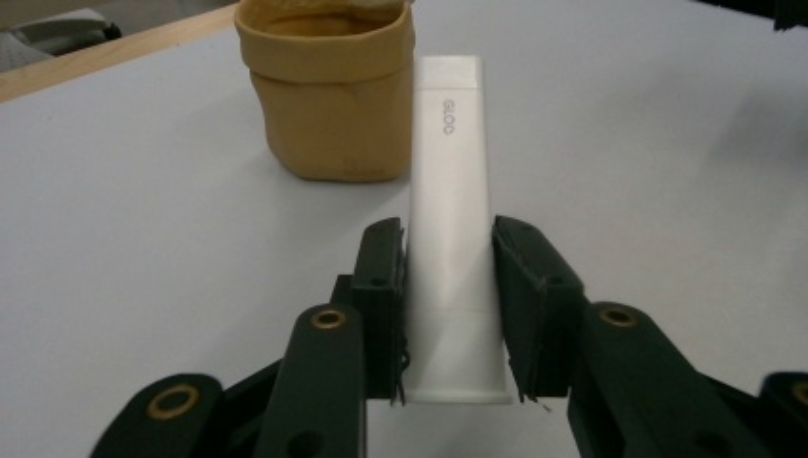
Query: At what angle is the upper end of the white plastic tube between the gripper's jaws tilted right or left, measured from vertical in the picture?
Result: 1° left.
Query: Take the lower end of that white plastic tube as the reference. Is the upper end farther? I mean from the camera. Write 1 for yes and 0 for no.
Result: 1
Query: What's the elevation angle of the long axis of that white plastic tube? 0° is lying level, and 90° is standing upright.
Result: 20°.
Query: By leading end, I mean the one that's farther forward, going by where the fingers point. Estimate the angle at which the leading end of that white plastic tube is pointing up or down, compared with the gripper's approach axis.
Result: 51° up.
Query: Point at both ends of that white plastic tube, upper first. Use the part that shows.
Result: (x=447, y=56) and (x=454, y=402)
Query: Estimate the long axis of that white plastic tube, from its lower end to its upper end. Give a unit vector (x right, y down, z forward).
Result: [0.02, -0.93, 0.36]
